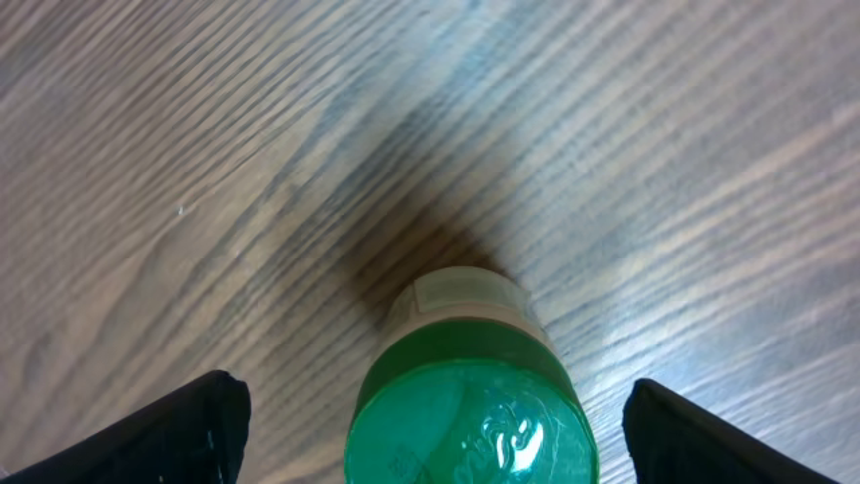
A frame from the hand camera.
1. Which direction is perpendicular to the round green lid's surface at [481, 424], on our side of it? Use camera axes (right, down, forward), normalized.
x=-0.10, y=0.06, z=-0.99
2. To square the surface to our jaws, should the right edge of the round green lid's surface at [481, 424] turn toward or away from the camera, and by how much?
turn it away from the camera by 6°
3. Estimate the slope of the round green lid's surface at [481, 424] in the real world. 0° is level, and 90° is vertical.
9°
